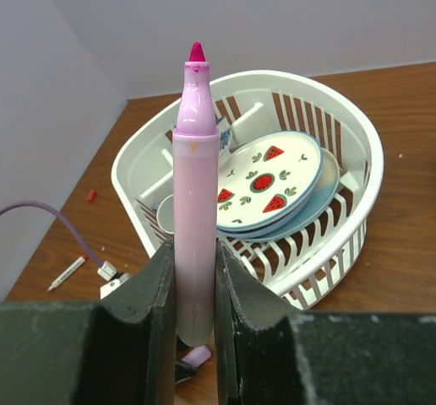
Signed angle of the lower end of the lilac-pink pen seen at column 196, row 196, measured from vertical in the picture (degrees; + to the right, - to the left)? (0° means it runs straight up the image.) -1
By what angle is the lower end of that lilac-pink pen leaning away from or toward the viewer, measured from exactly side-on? 22 degrees away
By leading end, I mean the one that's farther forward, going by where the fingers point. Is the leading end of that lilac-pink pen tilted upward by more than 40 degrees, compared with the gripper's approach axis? yes
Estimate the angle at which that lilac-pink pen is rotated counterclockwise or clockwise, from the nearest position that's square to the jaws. 1 degree CW
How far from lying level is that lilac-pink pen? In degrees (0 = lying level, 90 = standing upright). 48 degrees
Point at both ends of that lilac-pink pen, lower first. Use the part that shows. column 193, row 346 and column 198, row 42
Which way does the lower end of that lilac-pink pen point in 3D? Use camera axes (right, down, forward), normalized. (-0.04, 0.95, 0.32)
